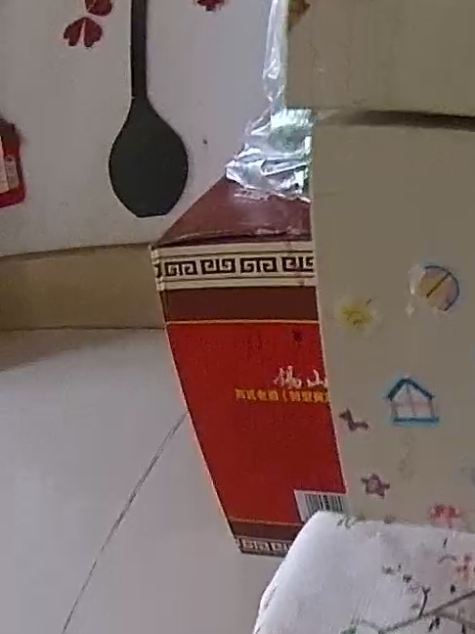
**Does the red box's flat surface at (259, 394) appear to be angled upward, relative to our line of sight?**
No.

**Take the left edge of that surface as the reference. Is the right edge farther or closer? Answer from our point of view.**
Closer.

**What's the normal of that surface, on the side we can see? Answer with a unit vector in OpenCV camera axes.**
x=-0.43, y=0.53, z=-0.74

